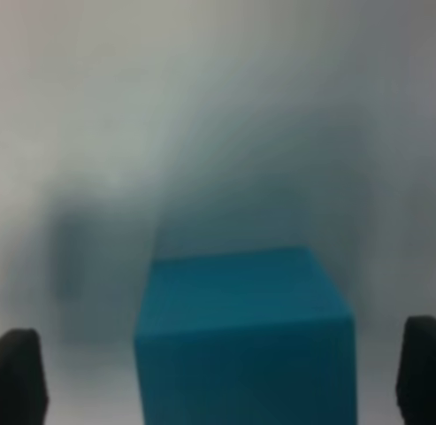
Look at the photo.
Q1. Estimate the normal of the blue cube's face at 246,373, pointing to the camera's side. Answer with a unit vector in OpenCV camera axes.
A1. (0.09, 0.19, -0.98)

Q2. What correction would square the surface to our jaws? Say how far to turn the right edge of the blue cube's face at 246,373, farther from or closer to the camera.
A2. turn it 1° closer to the camera

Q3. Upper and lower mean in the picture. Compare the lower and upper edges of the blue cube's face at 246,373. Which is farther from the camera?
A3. lower

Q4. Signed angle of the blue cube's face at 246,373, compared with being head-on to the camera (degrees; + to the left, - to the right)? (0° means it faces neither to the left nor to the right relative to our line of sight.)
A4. -8

